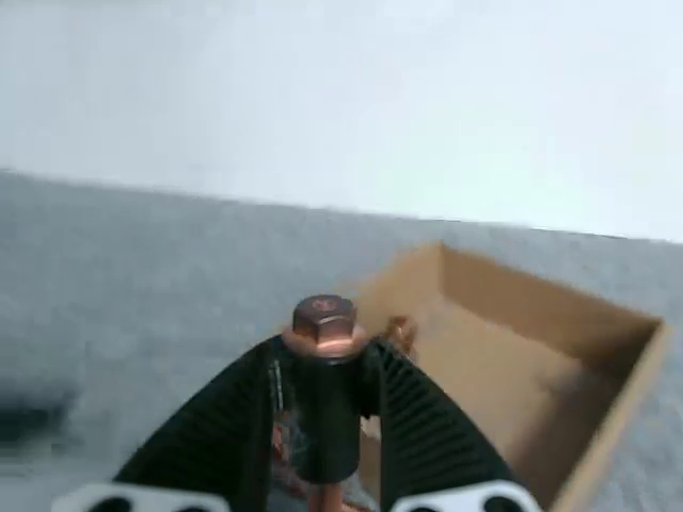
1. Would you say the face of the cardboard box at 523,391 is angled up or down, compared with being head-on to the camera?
up
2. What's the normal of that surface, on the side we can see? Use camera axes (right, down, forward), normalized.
[-0.05, -0.87, -0.50]
